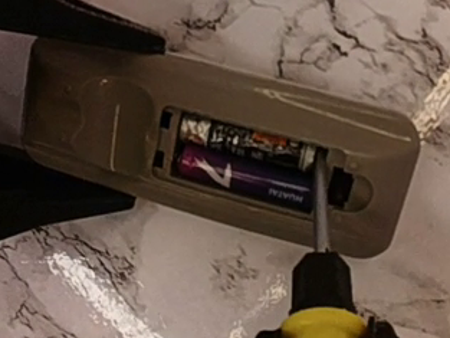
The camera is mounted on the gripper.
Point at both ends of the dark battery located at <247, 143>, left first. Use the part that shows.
<180, 125> and <314, 160>
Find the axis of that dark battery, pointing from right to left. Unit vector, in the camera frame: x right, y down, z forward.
(-0.95, -0.25, 0.17)
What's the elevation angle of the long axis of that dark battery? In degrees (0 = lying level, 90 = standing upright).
3 degrees
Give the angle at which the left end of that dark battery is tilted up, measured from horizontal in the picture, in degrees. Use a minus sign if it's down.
14
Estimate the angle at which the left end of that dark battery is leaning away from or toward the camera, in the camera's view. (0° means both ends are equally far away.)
away from the camera by 8 degrees
